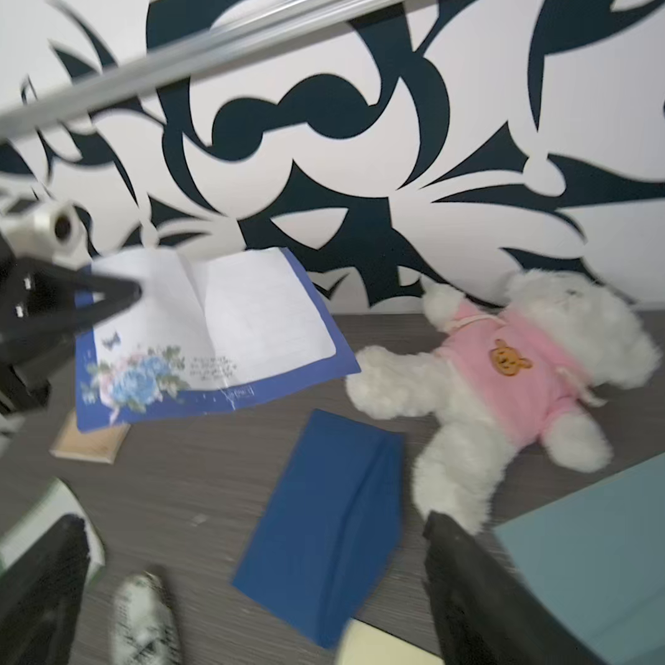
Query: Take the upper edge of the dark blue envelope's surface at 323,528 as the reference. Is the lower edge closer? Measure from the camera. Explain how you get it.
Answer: Normal (right, down, forward): [-0.22, -0.67, -0.71]
Result: Yes.
